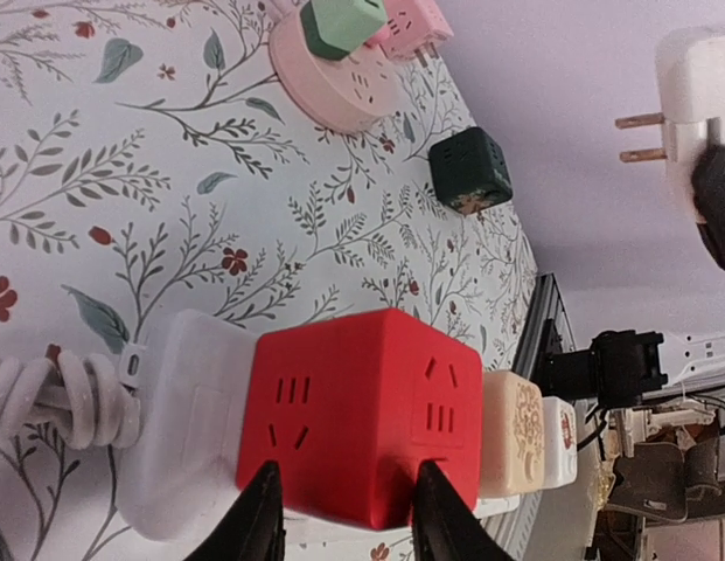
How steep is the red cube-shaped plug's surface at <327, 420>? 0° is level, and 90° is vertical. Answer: 87°
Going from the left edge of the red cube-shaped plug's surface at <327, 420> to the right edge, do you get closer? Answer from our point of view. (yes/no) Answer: yes
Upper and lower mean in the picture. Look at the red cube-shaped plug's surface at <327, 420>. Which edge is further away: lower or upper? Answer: upper
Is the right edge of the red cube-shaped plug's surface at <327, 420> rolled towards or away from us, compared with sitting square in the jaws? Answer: towards
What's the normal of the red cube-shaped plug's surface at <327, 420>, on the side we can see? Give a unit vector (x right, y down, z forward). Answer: [-0.63, -0.37, -0.68]
